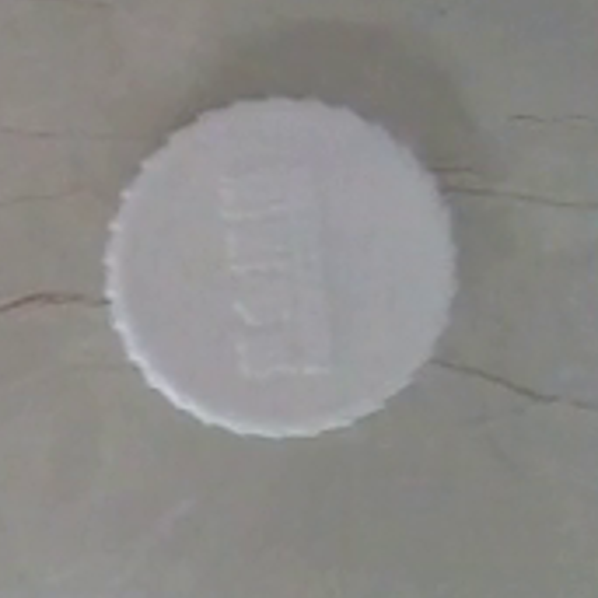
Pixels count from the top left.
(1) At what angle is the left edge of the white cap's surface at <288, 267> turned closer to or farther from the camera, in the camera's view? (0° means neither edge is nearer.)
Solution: 1° closer
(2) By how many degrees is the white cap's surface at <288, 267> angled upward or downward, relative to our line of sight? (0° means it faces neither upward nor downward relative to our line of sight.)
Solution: 3° down
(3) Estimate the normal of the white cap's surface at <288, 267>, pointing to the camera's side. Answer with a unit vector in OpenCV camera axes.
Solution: [0.02, 0.08, -1.00]
